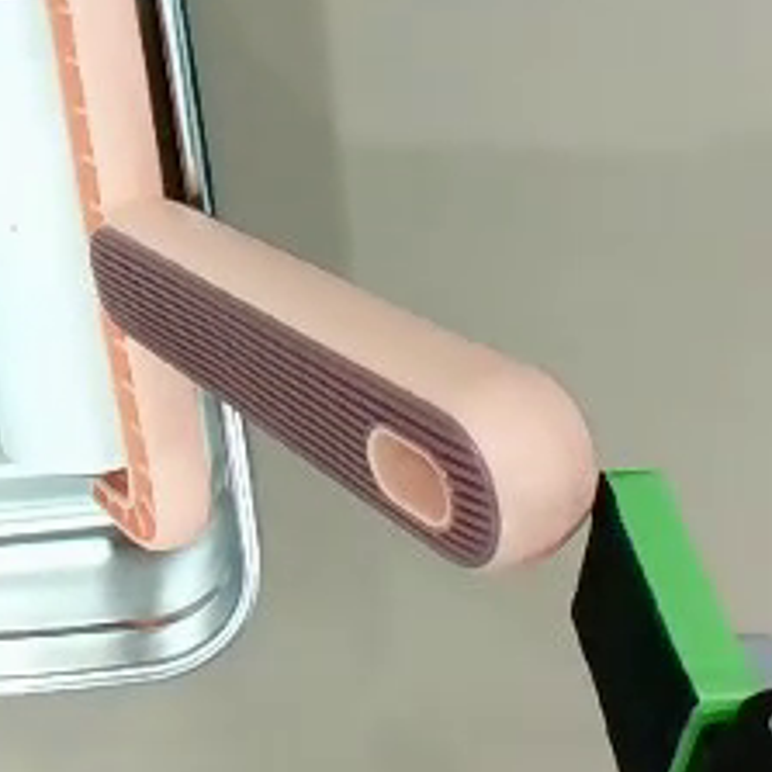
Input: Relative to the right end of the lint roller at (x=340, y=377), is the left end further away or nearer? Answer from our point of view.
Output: Further away
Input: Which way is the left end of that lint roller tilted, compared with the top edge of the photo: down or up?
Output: Up
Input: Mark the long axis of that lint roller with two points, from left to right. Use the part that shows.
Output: (x=99, y=230) and (x=584, y=520)
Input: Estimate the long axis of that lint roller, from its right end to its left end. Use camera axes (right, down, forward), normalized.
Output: (-0.62, -0.36, 0.70)
